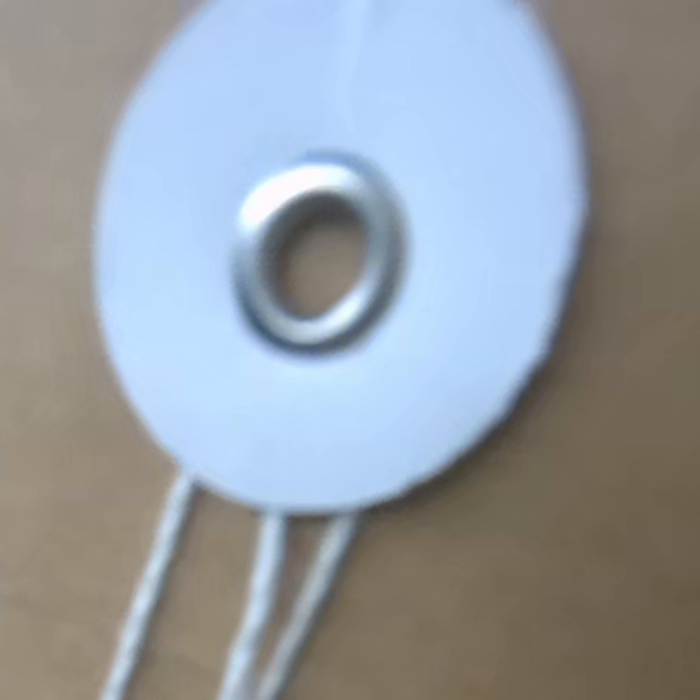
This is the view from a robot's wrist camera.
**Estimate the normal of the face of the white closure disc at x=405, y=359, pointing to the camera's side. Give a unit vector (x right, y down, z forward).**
[-0.22, 0.06, -0.97]

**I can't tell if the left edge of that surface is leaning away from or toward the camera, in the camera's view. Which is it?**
Away

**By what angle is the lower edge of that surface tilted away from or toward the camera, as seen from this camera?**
Away by 4°

